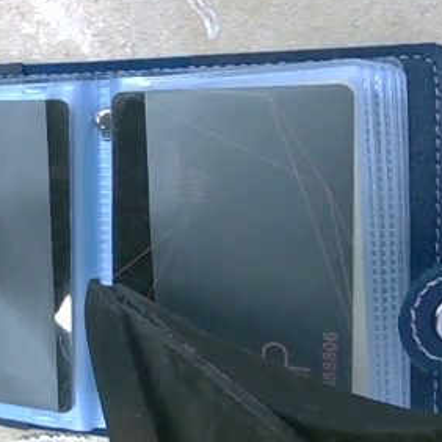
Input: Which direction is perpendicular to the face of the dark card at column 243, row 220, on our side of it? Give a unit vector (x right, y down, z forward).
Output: [-0.06, 0.09, -0.99]
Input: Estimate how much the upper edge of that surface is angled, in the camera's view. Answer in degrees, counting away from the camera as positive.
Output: -5
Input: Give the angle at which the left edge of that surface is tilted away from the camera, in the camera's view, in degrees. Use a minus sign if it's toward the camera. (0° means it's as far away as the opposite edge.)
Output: 2
